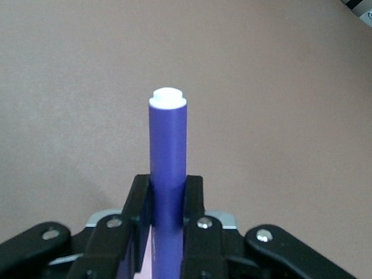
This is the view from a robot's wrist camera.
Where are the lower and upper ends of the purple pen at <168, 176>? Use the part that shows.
<167, 278> and <168, 87>
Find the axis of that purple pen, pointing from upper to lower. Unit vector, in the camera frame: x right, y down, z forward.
(-0.02, 0.90, 0.43)
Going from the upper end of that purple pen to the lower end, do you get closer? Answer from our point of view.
no
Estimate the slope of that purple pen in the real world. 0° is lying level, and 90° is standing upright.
38 degrees
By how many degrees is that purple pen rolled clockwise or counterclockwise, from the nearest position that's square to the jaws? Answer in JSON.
{"direction": "CW", "degrees": 2}
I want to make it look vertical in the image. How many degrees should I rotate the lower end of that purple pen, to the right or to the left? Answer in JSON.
{"turn": "none", "degrees": 0}
